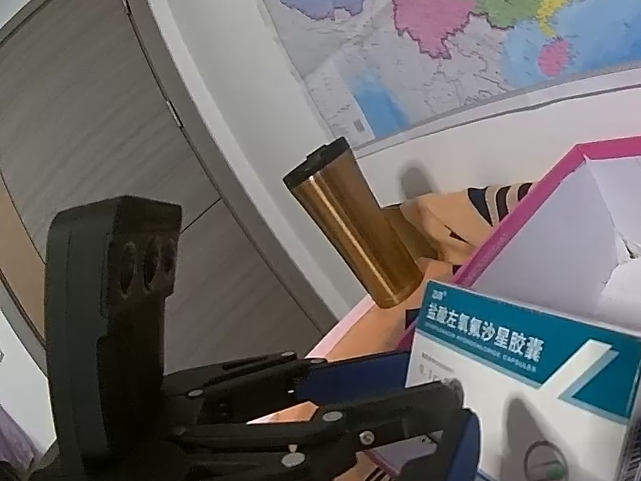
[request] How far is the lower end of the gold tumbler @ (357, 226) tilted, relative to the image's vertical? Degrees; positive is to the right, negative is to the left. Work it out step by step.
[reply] Ends: lower (407, 298); upper (310, 153)
Result: 34
